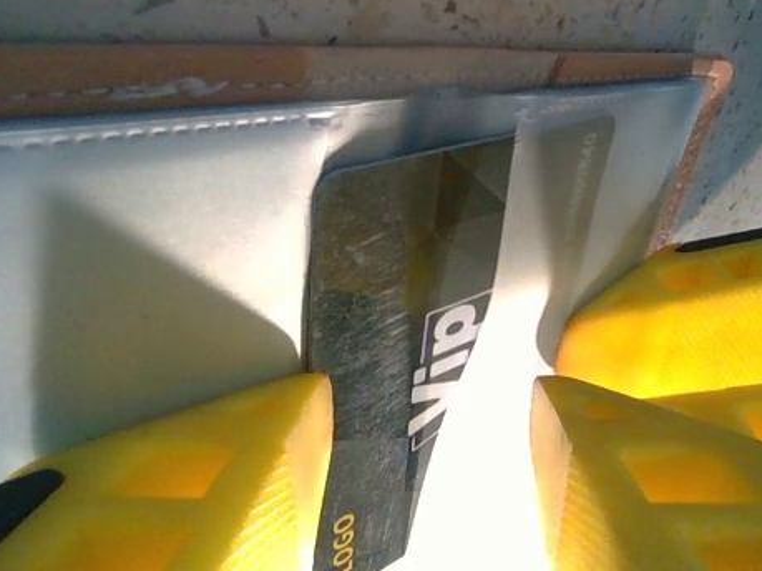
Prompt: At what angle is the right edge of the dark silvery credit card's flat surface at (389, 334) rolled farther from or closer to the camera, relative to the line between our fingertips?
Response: Farther from the camera by 38°

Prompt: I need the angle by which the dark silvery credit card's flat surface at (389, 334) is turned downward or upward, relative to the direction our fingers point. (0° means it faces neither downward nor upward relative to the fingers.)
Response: Downward by 1°

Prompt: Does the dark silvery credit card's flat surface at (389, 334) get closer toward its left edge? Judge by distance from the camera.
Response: Yes

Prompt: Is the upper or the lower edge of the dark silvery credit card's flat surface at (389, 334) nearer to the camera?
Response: The upper edge

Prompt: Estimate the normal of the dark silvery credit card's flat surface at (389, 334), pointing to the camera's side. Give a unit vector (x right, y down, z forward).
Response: [0.56, 0.49, -0.67]

